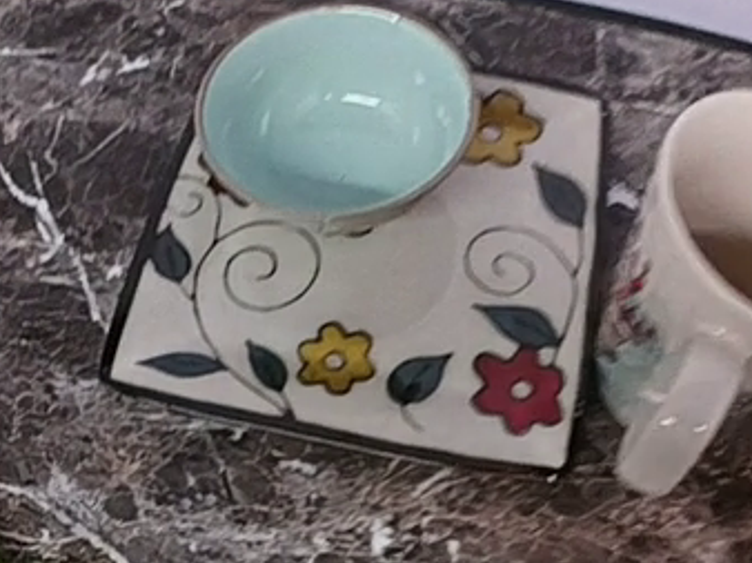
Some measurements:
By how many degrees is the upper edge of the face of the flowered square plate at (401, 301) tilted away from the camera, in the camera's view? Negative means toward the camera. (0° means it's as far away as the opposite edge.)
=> 27
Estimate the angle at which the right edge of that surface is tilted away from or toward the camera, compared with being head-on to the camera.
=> 0 deg
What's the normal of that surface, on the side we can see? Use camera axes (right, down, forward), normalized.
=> [-0.04, -0.47, -0.88]
